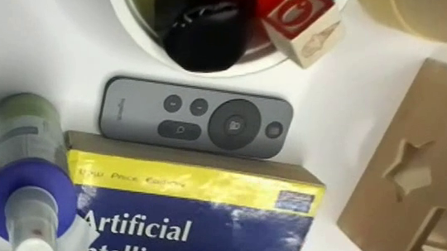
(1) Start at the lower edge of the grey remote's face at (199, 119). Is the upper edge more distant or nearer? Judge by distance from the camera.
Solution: Nearer
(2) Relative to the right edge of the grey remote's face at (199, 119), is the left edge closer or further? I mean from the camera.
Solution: Closer
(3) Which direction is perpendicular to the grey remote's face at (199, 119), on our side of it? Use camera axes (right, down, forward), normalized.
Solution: x=0.31, y=0.30, z=-0.90
